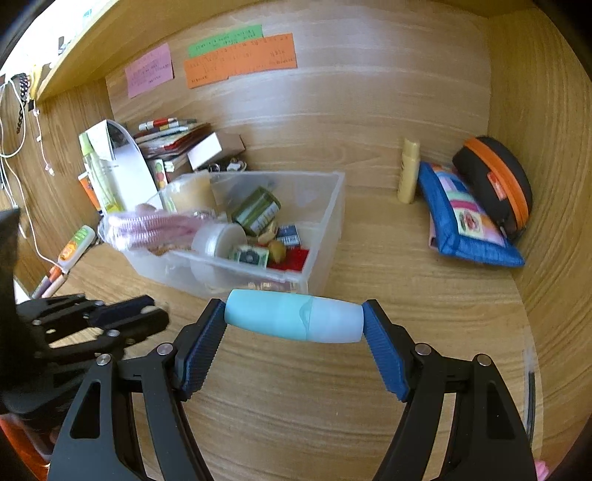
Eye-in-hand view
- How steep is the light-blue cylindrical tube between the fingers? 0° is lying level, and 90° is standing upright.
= 6°
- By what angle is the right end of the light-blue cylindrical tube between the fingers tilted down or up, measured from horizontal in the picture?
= 10° down
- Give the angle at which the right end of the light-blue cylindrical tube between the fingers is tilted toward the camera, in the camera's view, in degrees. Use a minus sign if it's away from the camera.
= 5
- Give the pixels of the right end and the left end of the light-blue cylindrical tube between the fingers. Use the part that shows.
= (x=364, y=328) and (x=225, y=303)
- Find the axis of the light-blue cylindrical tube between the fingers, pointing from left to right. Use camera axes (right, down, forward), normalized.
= (0.98, 0.14, -0.13)
